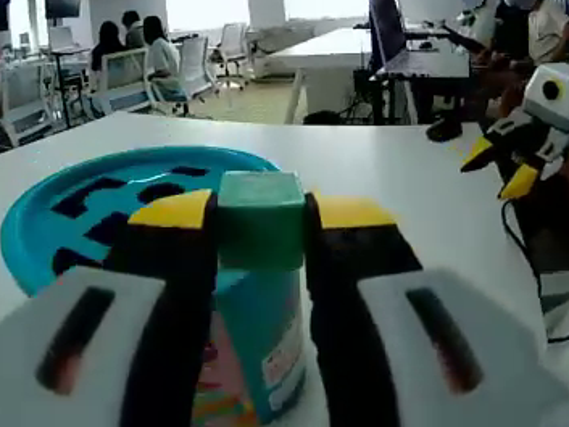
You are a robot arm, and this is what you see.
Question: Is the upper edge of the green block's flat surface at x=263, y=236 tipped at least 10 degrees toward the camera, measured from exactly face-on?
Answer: Yep.

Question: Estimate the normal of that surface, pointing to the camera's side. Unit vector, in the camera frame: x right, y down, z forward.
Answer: [-0.04, 0.42, -0.91]

